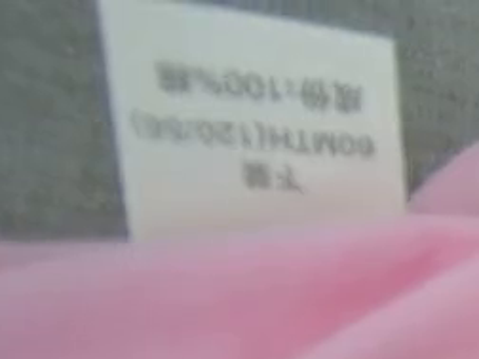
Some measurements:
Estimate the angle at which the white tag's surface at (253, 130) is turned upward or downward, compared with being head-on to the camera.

Upward by 31 degrees.

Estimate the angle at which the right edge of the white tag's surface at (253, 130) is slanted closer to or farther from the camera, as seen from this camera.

Farther from the camera by 5 degrees.

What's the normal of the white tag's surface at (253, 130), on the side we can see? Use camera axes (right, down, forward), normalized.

(0.05, -0.48, -0.88)

